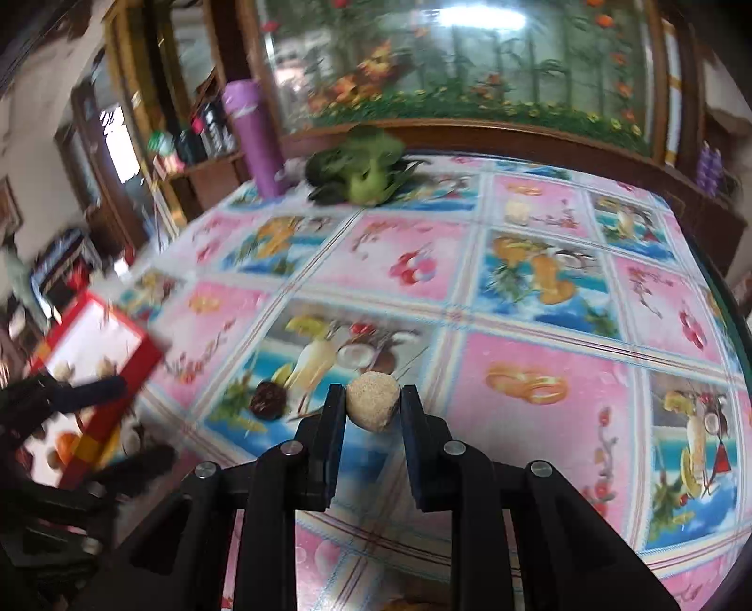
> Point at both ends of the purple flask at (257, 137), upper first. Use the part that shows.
(238, 78) and (278, 197)
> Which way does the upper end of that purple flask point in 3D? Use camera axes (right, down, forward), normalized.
(-0.17, -0.70, -0.69)
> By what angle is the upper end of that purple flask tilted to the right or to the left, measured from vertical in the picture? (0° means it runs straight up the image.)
19 deg left
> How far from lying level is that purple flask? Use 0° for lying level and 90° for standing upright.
88 deg
